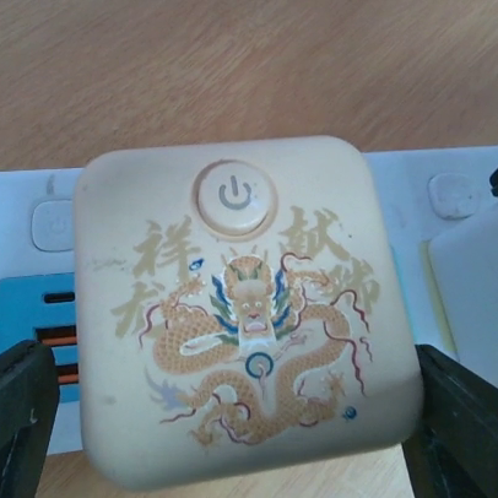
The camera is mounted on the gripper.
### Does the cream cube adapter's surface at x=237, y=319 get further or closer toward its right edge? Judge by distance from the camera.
further

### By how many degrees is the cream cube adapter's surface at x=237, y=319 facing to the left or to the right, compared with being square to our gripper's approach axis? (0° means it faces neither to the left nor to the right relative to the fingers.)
10 deg right

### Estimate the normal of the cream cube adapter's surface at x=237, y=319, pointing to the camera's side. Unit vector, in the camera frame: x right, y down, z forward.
[0.17, -0.23, -0.96]

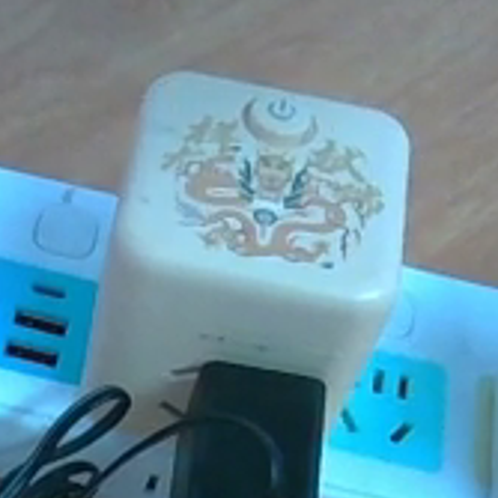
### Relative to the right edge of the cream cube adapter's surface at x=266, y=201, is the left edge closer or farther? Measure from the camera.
closer

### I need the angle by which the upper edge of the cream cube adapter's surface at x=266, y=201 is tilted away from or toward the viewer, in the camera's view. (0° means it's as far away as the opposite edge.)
46 deg away

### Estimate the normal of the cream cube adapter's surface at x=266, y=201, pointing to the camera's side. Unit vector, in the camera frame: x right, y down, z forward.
[0.22, -0.68, -0.70]

